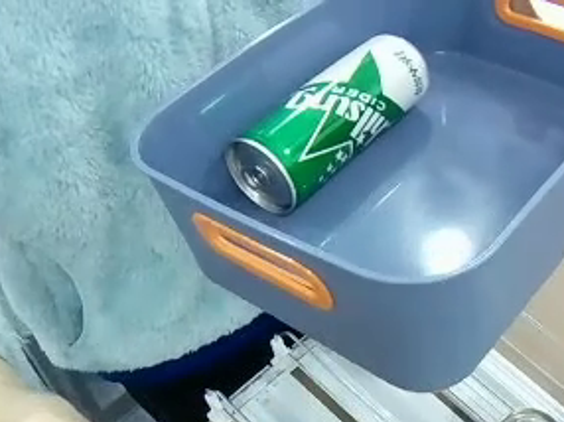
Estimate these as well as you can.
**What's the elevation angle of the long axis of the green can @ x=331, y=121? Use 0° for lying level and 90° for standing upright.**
2 deg

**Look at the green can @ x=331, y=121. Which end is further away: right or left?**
right

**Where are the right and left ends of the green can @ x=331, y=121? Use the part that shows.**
x=418, y=51 and x=247, y=195

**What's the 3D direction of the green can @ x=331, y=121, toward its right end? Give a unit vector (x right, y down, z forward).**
[0.66, -0.63, 0.41]

